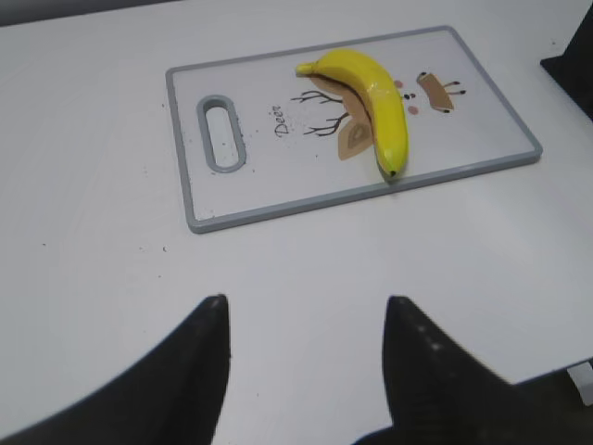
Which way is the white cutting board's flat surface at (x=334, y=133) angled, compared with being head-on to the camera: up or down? up
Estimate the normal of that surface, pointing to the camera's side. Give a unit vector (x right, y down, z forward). [0.00, -0.53, -0.85]
